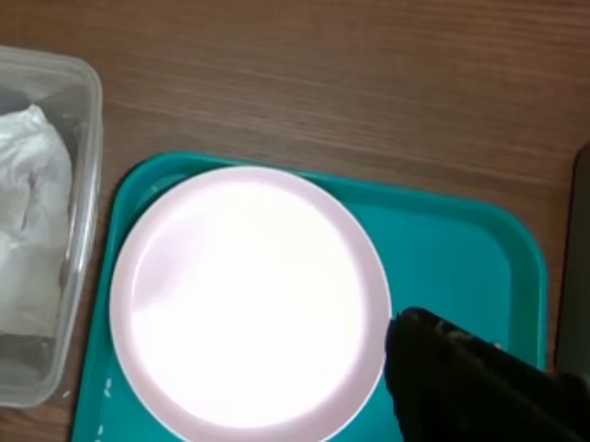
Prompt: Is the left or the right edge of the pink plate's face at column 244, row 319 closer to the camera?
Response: left

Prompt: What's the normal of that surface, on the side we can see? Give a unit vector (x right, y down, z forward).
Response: [0.31, -0.01, -0.95]

